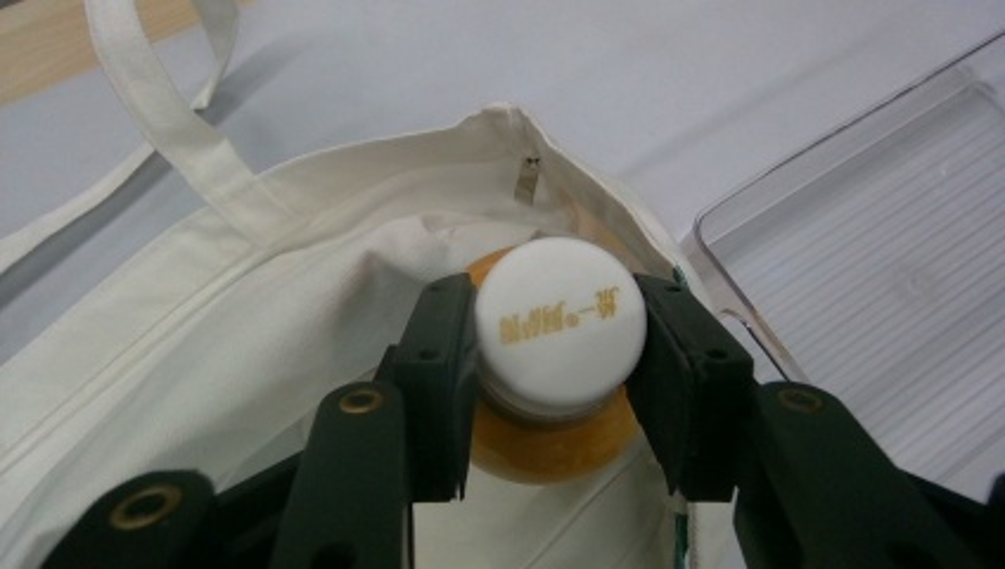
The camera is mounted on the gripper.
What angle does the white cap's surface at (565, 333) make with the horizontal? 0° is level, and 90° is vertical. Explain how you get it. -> Normal (right, down, forward): x=0.00, y=-0.25, z=-0.97
Up: x=0.03, y=-0.29, z=-0.96
Result: 3°
